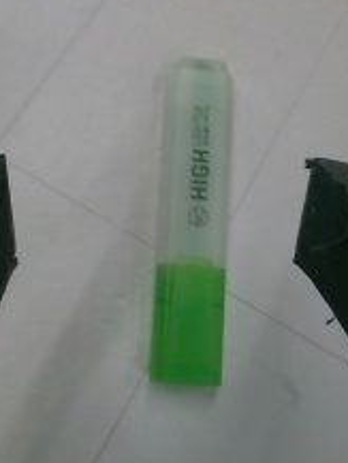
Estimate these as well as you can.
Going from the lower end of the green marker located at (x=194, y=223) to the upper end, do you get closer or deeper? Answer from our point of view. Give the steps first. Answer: Ends: upper (x=203, y=60); lower (x=184, y=384)
Axis, lower to upper (right, down, forward): (0.07, -0.94, 0.33)
Result: deeper
